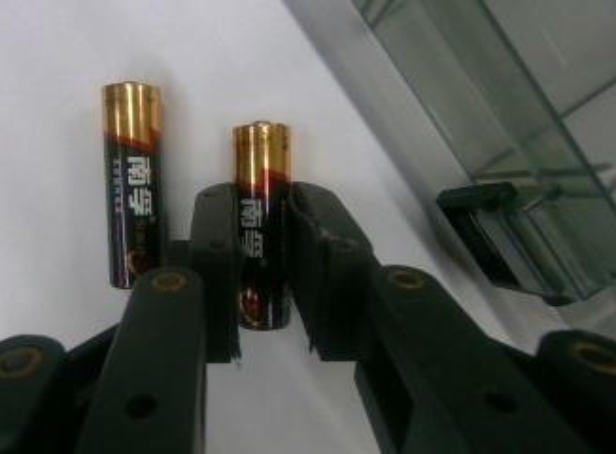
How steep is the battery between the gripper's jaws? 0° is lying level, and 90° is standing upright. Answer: 0 deg
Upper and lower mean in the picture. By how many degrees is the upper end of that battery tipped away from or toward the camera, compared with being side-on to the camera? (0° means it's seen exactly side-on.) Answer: toward the camera by 7 deg
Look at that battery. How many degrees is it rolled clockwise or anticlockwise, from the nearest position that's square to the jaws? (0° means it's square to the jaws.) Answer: anticlockwise by 1 deg
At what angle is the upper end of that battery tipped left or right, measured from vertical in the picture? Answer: left by 1 deg
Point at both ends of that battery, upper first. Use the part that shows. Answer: (x=262, y=121) and (x=264, y=330)
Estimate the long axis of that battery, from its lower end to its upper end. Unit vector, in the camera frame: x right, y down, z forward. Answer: x=0.00, y=-0.99, z=-0.11
